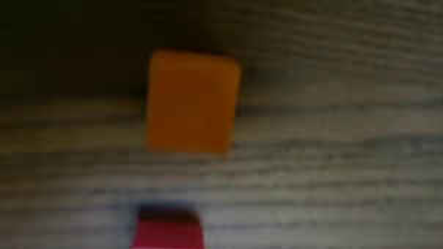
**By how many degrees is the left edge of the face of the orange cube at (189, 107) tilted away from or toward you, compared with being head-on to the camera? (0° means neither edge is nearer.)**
Toward by 1°

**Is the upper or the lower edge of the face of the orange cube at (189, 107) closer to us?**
Upper

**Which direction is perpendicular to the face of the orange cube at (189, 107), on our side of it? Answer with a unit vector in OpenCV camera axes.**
x=0.08, y=0.26, z=-0.96

